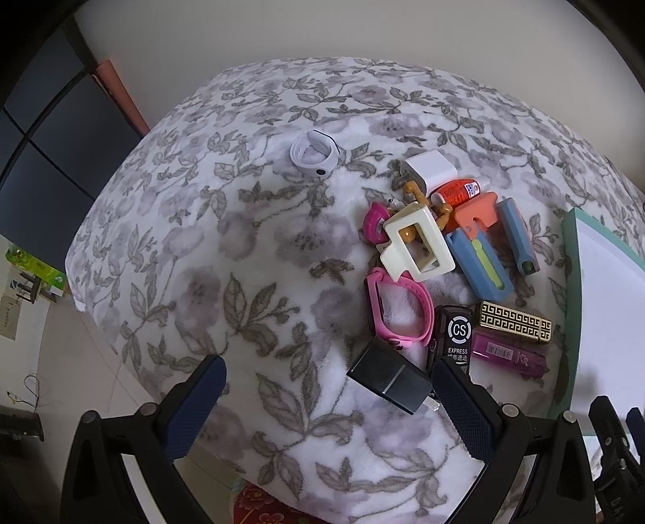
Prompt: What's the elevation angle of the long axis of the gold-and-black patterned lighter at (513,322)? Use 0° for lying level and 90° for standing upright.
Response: 1°

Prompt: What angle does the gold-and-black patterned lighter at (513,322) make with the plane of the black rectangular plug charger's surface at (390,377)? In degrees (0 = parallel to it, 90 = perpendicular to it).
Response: 3°

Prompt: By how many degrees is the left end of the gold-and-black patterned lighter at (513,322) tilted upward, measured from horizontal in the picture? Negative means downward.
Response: 17

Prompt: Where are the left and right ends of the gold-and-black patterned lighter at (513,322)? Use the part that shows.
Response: (473,310) and (552,334)

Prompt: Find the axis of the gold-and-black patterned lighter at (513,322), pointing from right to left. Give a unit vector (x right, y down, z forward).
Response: x=-0.93, y=-0.25, z=0.27

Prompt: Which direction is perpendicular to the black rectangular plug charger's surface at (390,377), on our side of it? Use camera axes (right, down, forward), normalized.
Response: x=-0.11, y=-0.35, z=-0.93

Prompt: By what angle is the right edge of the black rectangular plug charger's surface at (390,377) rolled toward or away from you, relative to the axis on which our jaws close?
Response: 6° toward me

